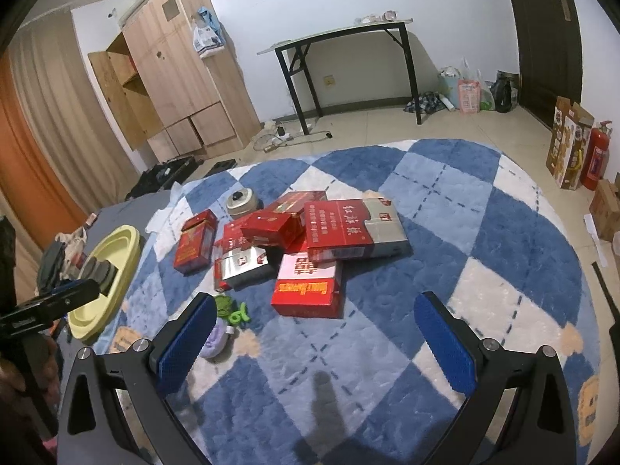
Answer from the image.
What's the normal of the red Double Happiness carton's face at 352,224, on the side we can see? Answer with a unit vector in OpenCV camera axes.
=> (-0.05, -0.74, -0.67)
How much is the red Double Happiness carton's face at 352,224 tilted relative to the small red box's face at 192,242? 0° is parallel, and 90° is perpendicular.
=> 21 deg
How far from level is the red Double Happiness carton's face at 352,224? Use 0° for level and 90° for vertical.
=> 17 deg
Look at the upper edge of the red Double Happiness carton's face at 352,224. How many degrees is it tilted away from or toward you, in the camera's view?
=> away by 50 deg
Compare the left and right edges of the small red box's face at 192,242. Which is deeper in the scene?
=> left
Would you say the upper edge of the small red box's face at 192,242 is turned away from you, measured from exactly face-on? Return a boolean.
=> true
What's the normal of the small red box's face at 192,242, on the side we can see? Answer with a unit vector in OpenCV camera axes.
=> (-0.37, -0.58, -0.72)
